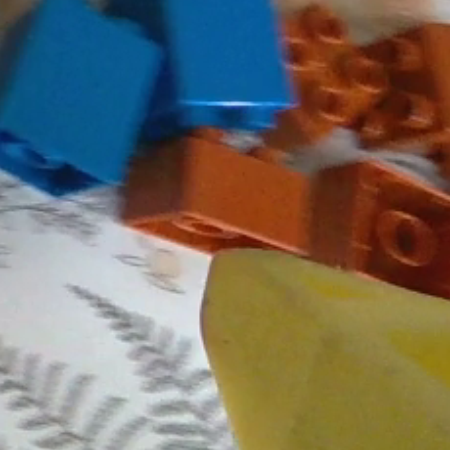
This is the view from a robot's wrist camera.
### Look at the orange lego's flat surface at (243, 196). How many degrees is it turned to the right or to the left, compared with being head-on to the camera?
to the right by 36°

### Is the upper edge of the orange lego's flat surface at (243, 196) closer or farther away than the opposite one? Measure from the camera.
farther away

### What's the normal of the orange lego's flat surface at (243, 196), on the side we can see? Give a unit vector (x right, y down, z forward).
(0.56, -0.10, -0.82)

